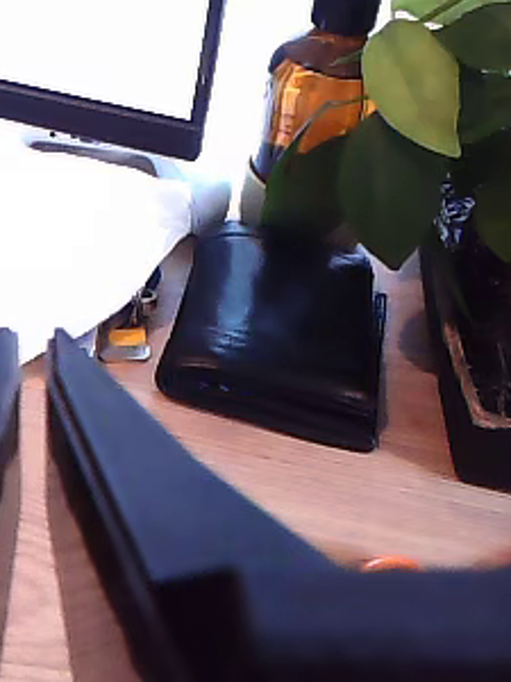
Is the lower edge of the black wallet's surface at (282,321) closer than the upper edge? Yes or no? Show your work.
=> Normal (right, down, forward): [0.19, -0.68, -0.71]
Result: Yes.
